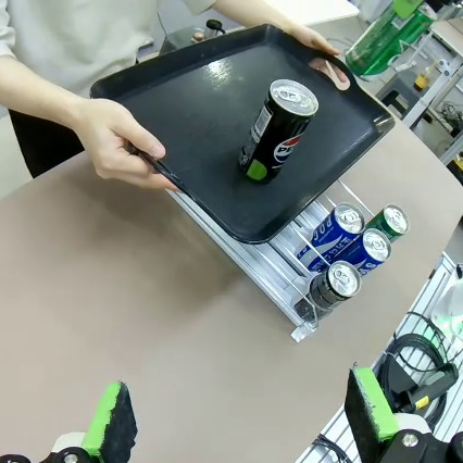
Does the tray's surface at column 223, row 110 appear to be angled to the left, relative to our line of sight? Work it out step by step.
Normal (right, down, forward): [0.24, -0.45, -0.86]
Result: No.
